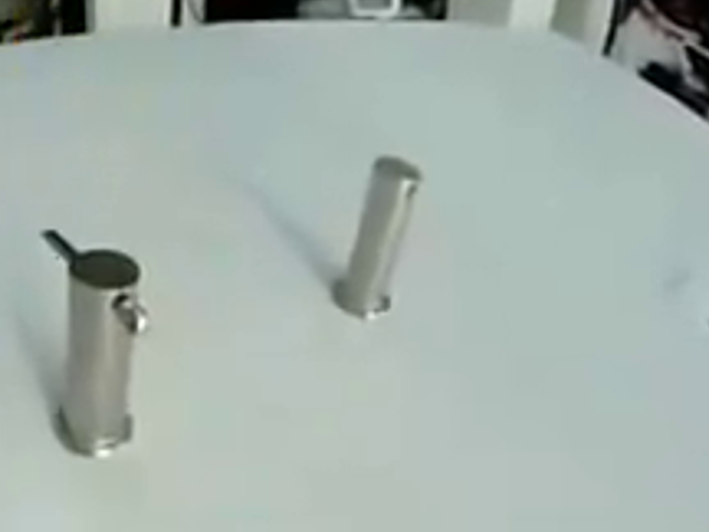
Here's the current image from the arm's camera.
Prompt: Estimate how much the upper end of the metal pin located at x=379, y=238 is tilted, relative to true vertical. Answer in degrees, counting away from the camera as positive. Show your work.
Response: Ends: upper x=400, y=159; lower x=355, y=316
Axis, lower to upper (right, down, forward): [0.26, -0.82, -0.51]
Up: [0.25, -0.82, -0.52]
Result: 1

